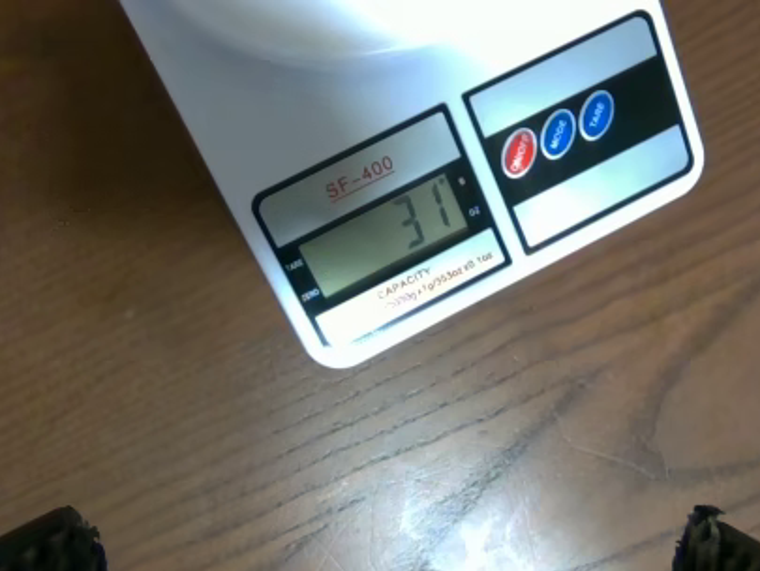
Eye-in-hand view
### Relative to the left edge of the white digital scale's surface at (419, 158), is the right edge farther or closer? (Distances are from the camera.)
Farther

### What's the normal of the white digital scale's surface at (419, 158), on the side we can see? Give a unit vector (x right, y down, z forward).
[0.16, 0.13, -0.98]

